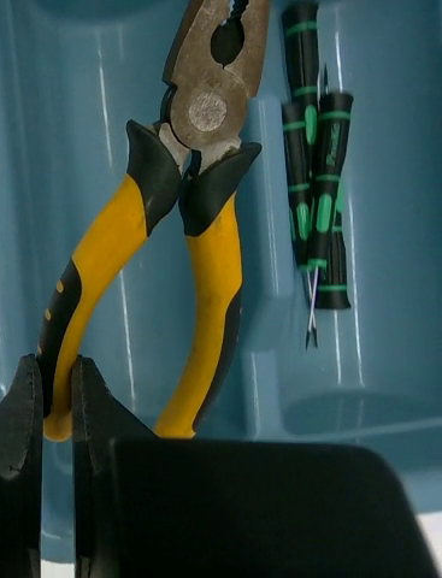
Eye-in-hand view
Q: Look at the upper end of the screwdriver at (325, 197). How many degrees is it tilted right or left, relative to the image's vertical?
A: right by 6°
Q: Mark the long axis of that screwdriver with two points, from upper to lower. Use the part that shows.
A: (337, 91) and (314, 294)
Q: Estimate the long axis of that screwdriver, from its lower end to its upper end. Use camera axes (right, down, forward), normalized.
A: [0.07, -0.98, -0.16]
